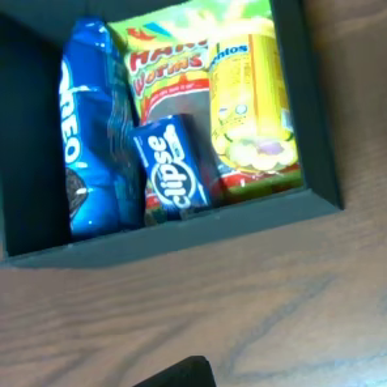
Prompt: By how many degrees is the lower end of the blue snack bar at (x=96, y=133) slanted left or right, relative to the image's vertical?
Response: right by 4 deg

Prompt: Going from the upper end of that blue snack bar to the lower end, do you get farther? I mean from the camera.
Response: no

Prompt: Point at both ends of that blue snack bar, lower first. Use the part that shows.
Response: (x=103, y=238) and (x=87, y=16)

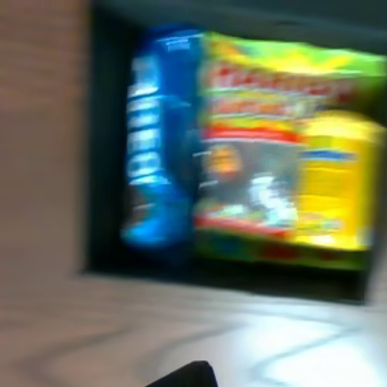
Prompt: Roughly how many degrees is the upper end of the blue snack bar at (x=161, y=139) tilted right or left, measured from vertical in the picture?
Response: right by 3 deg

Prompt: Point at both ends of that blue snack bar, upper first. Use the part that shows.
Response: (x=166, y=22) and (x=156, y=249)

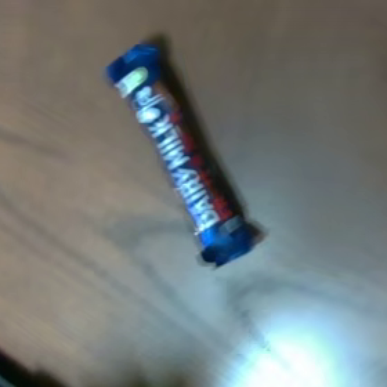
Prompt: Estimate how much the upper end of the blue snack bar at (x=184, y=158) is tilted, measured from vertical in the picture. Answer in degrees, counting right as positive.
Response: -28

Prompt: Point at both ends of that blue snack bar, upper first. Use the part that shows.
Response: (x=126, y=51) and (x=237, y=257)

